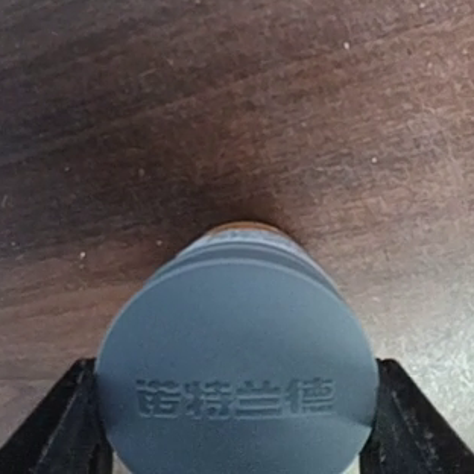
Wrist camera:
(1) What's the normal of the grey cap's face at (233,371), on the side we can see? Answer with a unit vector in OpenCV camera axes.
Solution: (-0.04, 0.11, -0.99)
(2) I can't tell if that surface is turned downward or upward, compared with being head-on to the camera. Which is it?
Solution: Down
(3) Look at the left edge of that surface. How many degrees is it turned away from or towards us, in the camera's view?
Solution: 3° away
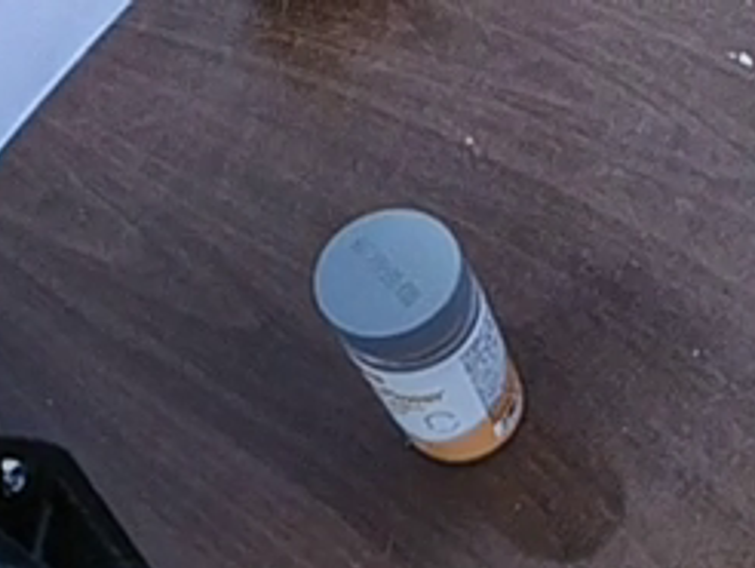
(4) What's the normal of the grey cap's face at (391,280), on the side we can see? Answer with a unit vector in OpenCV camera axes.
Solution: (-0.31, -0.49, -0.81)
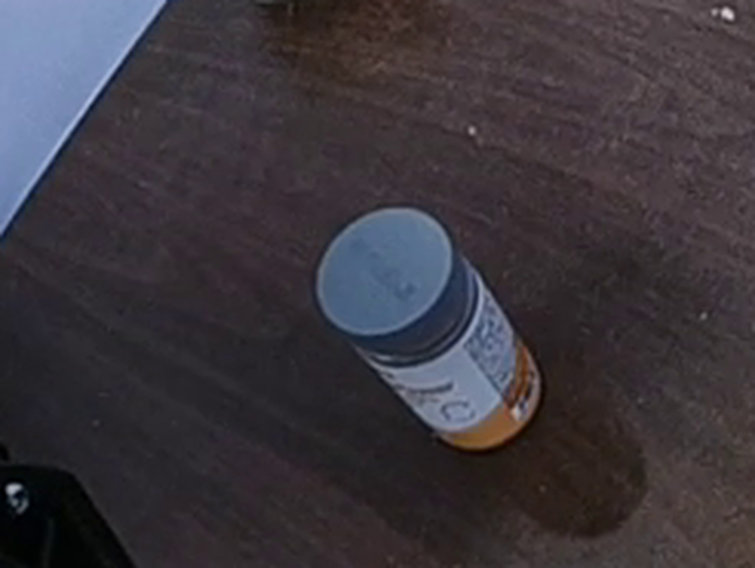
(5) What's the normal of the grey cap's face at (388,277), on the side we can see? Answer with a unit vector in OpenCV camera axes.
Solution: (-0.41, -0.45, -0.79)
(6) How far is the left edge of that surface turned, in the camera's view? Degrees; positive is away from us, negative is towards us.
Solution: 27
